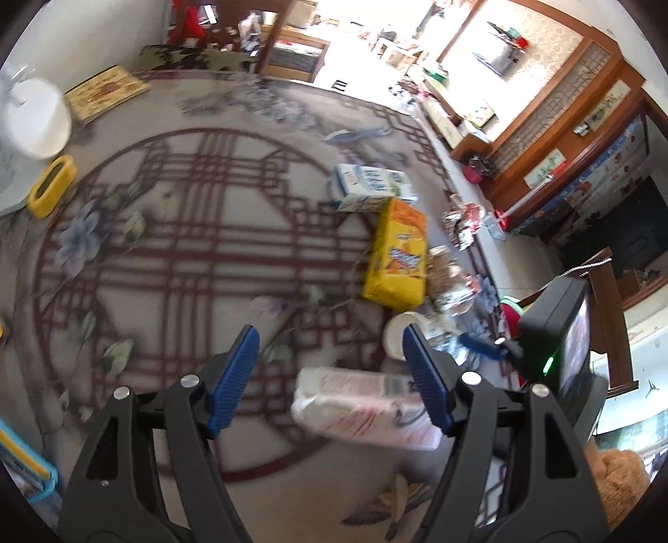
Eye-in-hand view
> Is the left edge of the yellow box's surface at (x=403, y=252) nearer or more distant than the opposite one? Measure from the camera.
Nearer.
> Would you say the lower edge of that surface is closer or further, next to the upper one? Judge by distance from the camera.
Closer.
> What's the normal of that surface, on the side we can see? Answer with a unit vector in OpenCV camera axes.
x=0.35, y=-0.41, z=-0.84
